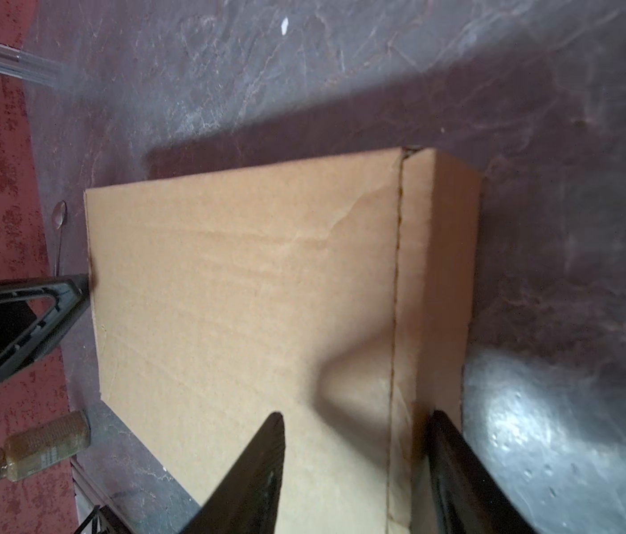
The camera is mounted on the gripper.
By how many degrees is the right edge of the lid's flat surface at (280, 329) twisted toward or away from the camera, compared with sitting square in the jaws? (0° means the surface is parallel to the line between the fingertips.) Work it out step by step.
Normal (right, down, forward): (-0.68, 0.09, -0.73)
Line between the fingertips: (0.99, 0.00, -0.12)
Result: Toward by 36 deg

